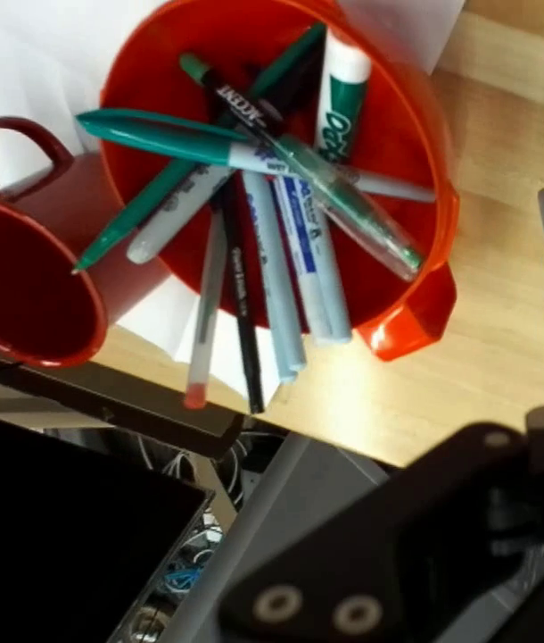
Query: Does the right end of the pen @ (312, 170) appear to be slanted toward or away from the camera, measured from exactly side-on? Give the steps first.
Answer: Ends: right (420, 272); left (185, 51)
Axis, left to right (right, down, forward): [0.68, 0.68, -0.28]
Result: toward the camera
